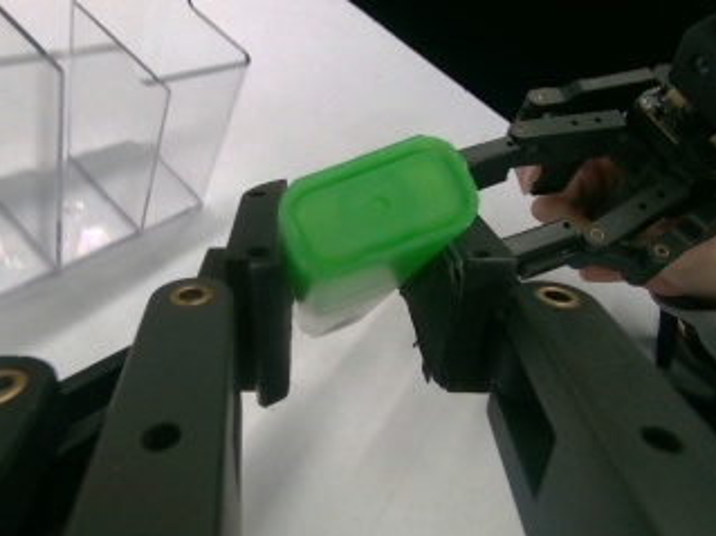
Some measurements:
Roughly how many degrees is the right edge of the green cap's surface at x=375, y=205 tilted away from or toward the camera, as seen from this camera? Away by 7°
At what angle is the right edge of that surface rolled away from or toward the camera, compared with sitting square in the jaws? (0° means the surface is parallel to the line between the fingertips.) 0°
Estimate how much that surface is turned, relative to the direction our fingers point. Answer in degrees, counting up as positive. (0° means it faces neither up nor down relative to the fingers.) 20
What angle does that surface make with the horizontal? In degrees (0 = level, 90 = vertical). 44°
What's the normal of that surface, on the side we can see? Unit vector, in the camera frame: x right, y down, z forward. x=0.09, y=-0.04, z=-1.00
